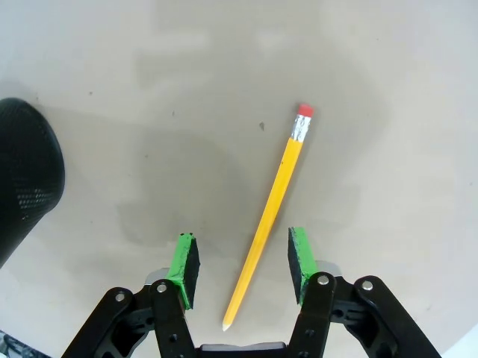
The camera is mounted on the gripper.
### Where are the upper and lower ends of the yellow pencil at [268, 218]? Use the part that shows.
[308, 105] and [223, 330]

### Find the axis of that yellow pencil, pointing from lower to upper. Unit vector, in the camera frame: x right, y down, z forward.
[0.25, -0.87, -0.43]

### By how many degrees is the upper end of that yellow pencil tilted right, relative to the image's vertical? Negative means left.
21

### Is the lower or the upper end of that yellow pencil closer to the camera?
Upper

